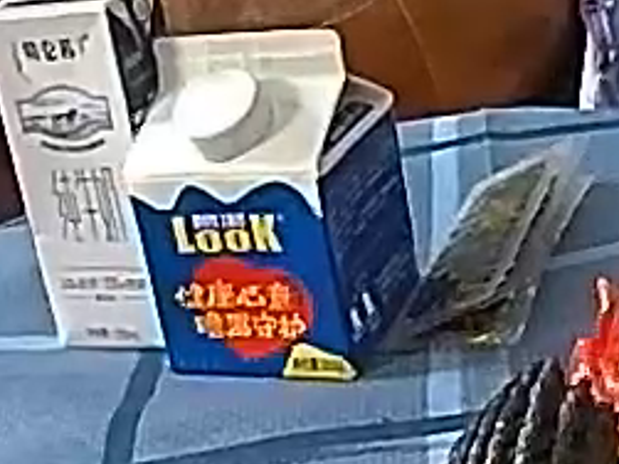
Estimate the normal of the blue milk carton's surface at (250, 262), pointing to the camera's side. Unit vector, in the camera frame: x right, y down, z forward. [-0.37, 0.40, -0.84]
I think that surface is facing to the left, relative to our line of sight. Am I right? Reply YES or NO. YES
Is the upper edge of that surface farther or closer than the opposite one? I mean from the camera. closer
